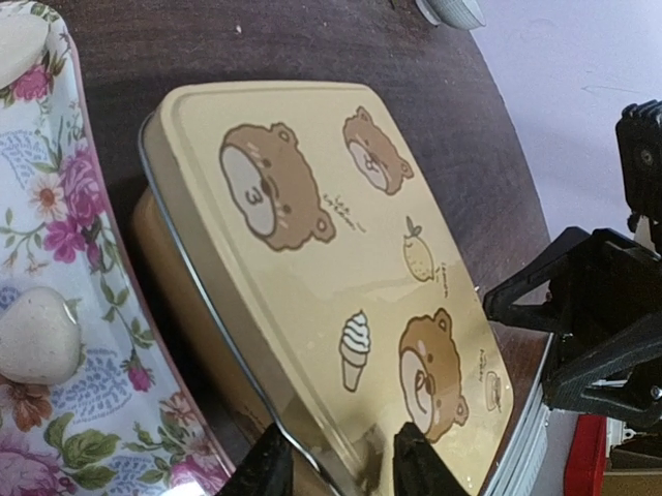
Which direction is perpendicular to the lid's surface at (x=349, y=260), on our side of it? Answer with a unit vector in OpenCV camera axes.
[0.65, -0.26, -0.71]
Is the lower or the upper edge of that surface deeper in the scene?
Upper
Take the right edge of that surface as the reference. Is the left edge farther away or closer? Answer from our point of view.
Closer
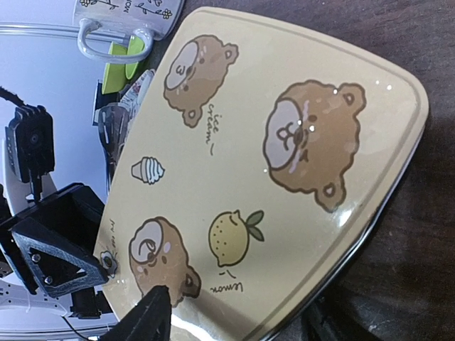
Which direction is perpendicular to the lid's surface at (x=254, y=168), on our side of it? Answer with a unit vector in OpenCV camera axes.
[-0.56, -0.05, -0.82]
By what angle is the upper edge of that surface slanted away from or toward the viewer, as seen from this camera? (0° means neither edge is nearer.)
4 degrees away
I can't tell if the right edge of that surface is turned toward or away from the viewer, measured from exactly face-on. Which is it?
Toward
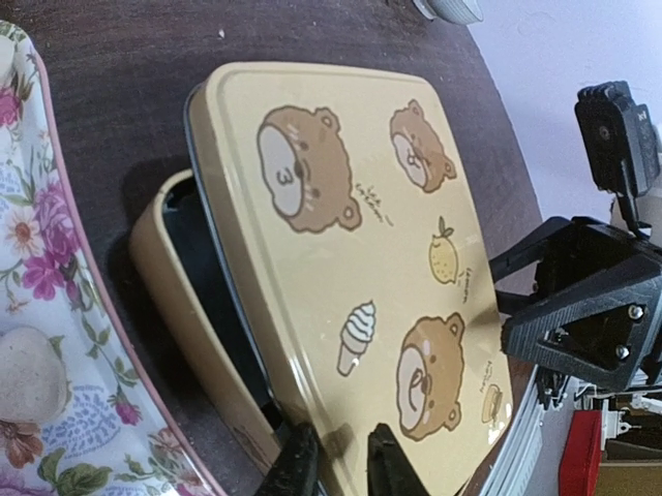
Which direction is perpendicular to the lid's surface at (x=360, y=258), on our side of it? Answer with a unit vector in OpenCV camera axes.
[0.63, -0.12, -0.77]
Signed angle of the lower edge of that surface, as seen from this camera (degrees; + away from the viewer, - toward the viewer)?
-7
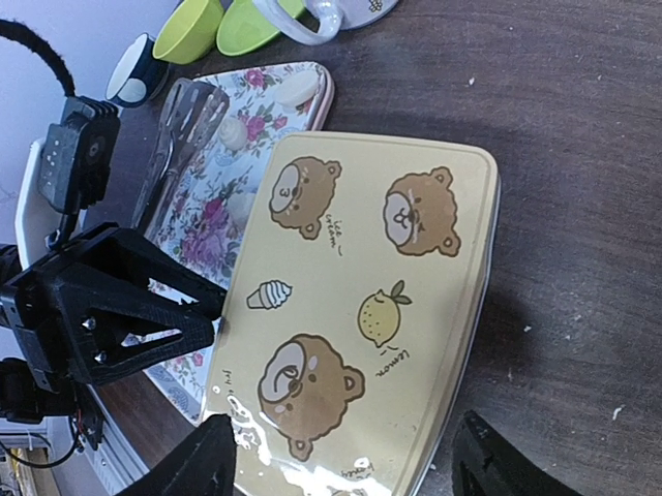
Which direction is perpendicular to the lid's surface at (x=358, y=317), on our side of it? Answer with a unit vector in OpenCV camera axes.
[-0.48, -0.25, -0.84]
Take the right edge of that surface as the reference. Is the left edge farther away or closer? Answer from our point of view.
Farther away
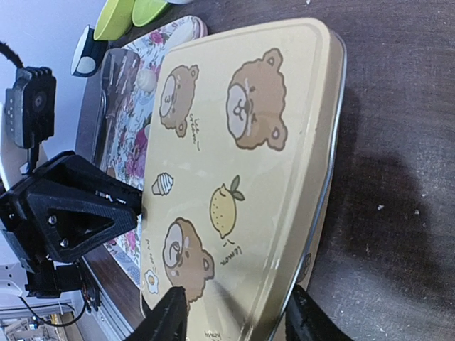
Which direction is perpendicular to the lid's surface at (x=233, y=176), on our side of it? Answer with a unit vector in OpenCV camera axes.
[-0.72, -0.04, -0.69]
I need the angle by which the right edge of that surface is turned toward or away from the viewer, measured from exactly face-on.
45 degrees toward
